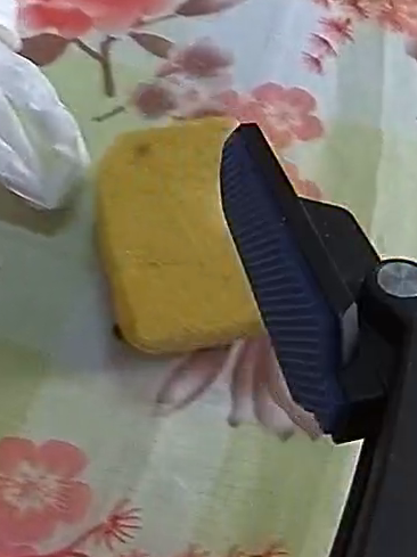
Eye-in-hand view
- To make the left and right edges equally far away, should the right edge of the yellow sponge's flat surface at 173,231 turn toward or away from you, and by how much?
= Turn it 1° toward me.
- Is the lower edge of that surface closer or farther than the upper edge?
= Closer.
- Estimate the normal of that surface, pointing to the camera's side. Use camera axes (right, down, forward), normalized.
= [0.06, -0.37, -0.93]
